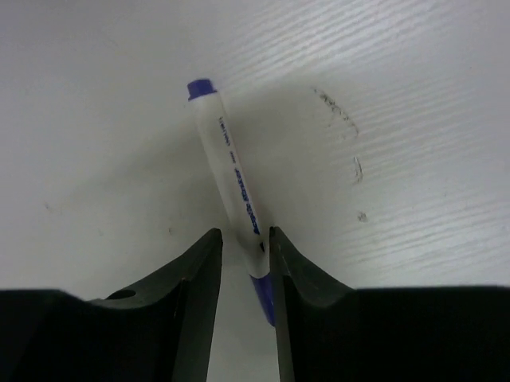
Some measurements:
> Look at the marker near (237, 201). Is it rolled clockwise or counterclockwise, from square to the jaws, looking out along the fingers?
Counterclockwise.
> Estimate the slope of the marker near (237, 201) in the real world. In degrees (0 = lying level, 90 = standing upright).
3°.
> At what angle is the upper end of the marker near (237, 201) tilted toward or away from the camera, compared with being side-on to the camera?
Toward the camera by 15°.
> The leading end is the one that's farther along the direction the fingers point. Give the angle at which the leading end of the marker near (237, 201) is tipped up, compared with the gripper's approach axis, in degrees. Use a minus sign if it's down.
53
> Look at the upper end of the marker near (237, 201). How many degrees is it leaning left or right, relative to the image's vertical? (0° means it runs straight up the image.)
Left by 18°.
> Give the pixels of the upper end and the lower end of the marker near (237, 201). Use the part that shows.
(198, 79) and (277, 324)
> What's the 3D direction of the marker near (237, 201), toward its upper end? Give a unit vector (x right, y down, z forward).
x=-0.28, y=-0.94, z=-0.21
